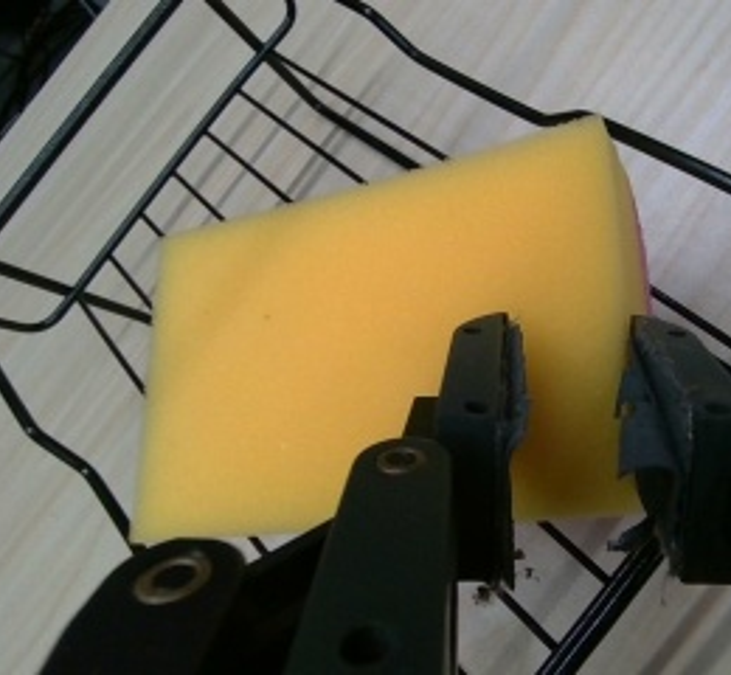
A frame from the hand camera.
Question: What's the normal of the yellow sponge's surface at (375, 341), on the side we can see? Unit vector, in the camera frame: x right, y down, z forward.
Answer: (-0.45, -0.14, -0.88)

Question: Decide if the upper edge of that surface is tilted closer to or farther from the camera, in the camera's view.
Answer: Farther

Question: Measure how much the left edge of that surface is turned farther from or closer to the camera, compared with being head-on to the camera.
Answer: Farther by 26 degrees

